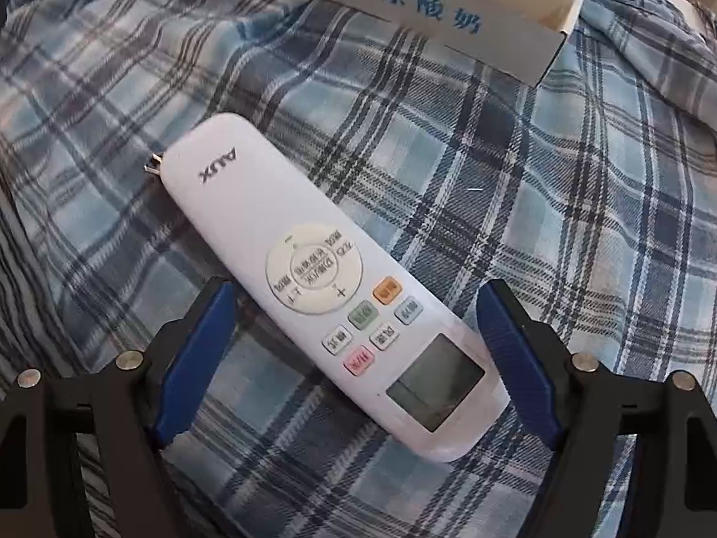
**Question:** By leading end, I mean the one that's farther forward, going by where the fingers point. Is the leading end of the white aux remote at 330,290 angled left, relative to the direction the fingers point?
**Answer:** yep

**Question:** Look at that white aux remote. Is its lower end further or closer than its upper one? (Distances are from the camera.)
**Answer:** closer

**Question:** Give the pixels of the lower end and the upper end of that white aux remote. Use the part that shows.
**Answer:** 485,434 and 189,131

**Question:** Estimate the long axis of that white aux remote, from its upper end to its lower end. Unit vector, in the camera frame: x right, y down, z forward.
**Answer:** (0.70, 0.70, -0.15)

